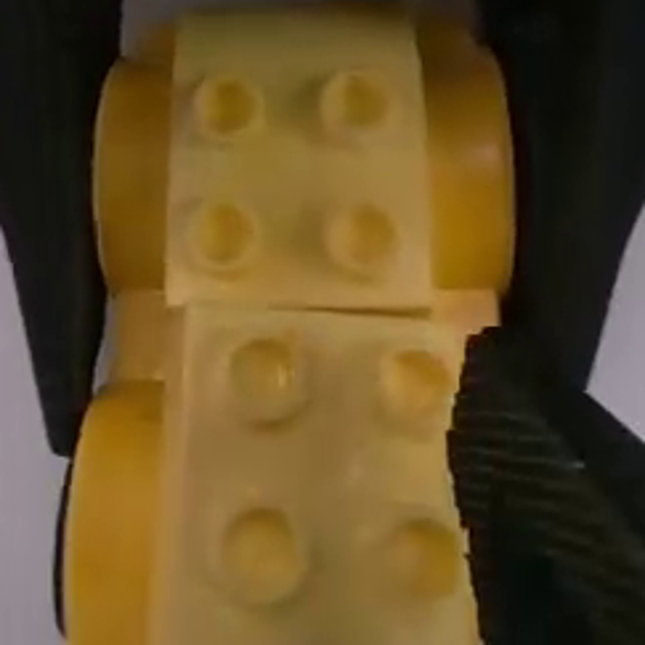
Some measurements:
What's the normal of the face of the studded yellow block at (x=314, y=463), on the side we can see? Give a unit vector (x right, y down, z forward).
x=-0.02, y=-0.11, z=-0.99
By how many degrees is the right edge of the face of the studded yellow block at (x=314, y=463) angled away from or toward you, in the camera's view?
2° toward
